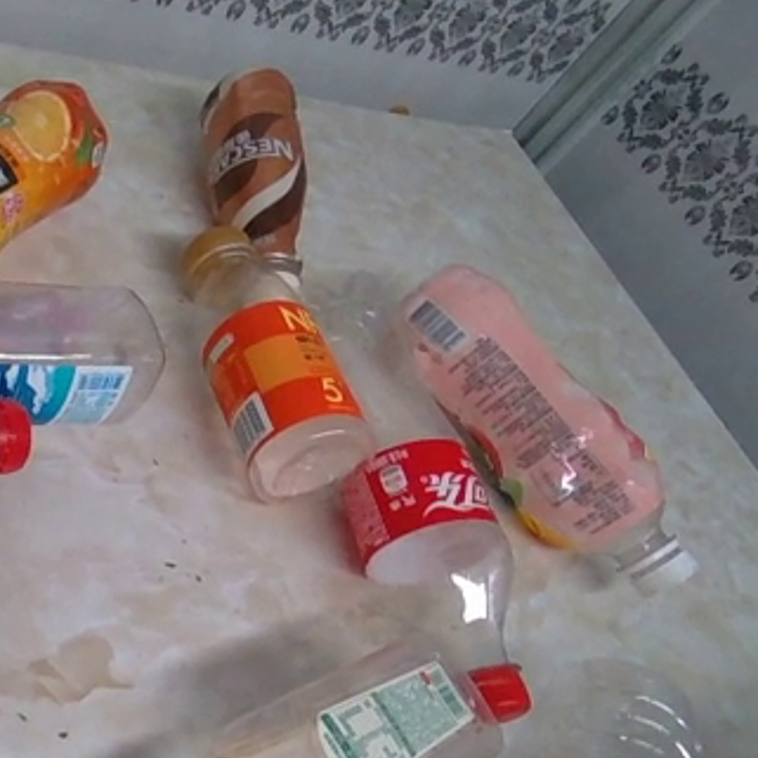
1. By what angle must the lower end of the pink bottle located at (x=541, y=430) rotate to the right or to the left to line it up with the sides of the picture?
turn it to the left by 39°
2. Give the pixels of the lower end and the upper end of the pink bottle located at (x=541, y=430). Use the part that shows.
(x=669, y=588) and (x=423, y=284)
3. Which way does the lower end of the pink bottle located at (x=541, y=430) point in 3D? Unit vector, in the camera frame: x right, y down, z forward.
x=0.59, y=0.79, z=-0.15
